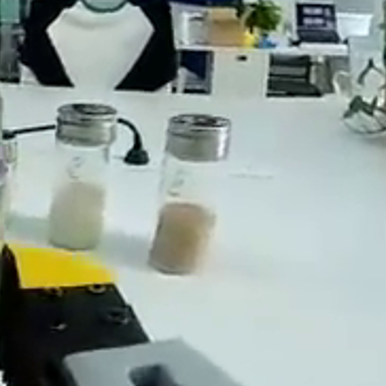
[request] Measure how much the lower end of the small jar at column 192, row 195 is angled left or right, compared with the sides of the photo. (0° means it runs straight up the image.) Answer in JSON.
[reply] {"direction": "left", "degrees": 9}
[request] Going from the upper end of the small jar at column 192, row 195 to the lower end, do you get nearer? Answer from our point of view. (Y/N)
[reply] N
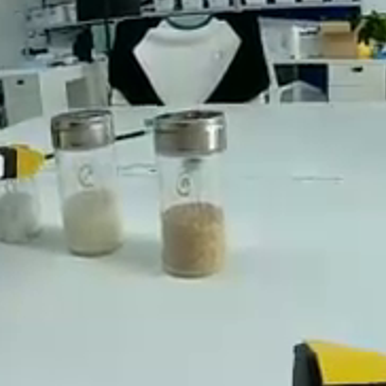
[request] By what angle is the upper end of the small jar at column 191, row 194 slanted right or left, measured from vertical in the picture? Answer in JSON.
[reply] {"direction": "left", "degrees": 2}
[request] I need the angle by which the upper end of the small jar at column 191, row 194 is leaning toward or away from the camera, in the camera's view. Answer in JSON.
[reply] {"direction": "toward", "degrees": 20}
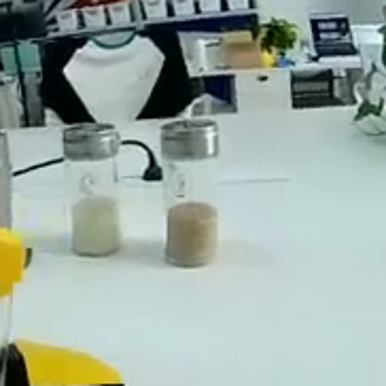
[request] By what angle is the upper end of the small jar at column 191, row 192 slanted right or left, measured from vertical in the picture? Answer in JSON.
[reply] {"direction": "left", "degrees": 1}
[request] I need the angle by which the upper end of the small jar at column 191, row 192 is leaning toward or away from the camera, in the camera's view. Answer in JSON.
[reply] {"direction": "toward", "degrees": 18}
